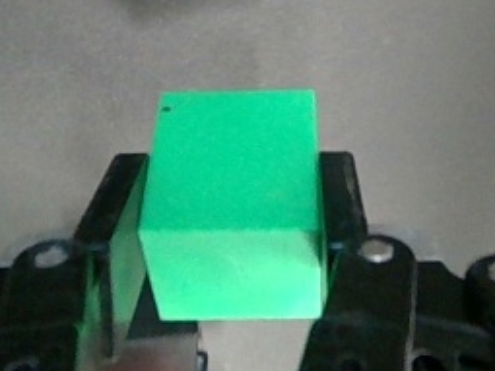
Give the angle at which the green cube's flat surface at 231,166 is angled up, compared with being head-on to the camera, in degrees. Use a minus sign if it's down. 39
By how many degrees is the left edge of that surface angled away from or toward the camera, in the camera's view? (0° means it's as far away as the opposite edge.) 3 degrees away from the camera
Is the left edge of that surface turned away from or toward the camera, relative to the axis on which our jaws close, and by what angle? 1 degree toward the camera
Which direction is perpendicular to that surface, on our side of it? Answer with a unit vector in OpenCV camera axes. (-0.03, -0.61, -0.80)
